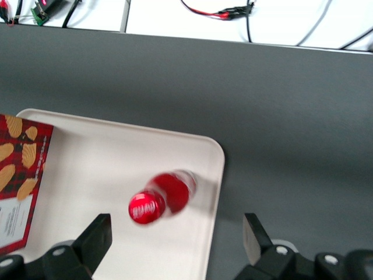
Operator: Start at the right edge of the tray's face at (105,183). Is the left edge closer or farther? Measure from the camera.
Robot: farther
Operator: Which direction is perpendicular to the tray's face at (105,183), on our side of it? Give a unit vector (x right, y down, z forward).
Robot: (-0.11, -0.10, -0.99)
